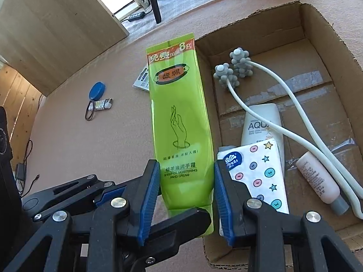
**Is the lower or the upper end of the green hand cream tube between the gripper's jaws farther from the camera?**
Upper.

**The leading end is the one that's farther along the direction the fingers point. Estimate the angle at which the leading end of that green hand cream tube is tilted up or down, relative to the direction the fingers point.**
Up by 51 degrees.

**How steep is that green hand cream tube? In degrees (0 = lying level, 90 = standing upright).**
8 degrees.

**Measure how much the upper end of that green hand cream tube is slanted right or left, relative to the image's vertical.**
Left by 7 degrees.

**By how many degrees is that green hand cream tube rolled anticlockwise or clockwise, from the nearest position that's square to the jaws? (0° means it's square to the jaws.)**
Anticlockwise by 9 degrees.

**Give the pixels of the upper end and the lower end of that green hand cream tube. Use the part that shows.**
x=170, y=35 and x=192, y=218

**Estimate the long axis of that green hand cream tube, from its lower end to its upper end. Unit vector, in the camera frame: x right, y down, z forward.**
x=-0.11, y=-0.95, z=0.30

